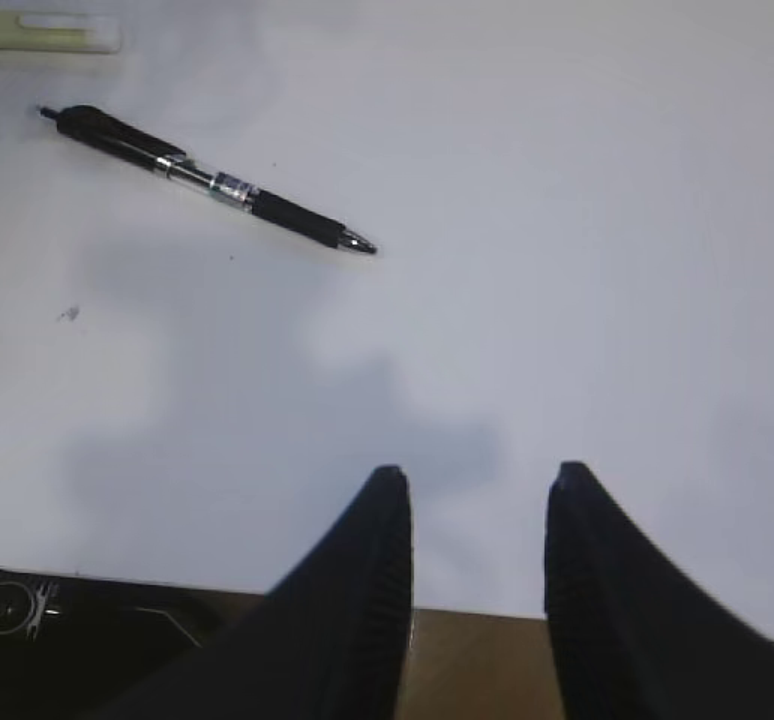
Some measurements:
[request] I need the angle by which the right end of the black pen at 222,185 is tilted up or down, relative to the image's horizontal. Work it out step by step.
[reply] Ends: right 375,253; left 39,105
Result: Down by 24°
